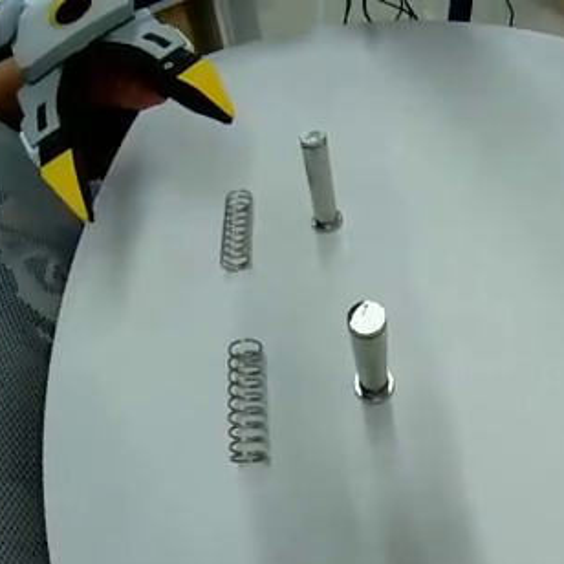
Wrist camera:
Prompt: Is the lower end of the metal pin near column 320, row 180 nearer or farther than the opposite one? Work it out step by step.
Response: Ends: lower column 329, row 231; upper column 312, row 130
Axis, upper to lower (right, down, forward): (0.24, 0.58, 0.78)
Result: Farther

